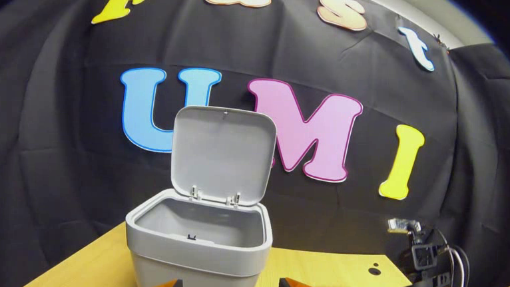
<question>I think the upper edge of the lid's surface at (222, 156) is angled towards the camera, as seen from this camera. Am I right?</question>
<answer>yep</answer>
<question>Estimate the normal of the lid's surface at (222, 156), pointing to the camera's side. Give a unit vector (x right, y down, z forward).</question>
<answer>(0.03, 0.12, -0.99)</answer>
